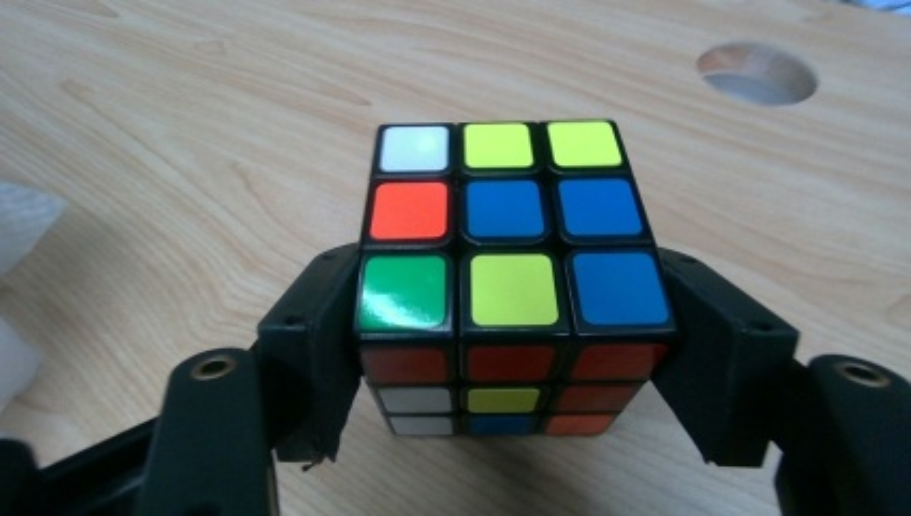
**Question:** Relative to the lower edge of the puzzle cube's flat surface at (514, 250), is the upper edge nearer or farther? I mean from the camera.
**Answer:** farther

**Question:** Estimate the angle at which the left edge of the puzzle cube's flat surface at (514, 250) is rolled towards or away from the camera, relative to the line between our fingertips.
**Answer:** 2 degrees away from the camera

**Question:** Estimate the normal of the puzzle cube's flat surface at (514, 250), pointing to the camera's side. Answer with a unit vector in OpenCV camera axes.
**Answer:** (-0.02, -0.58, -0.82)

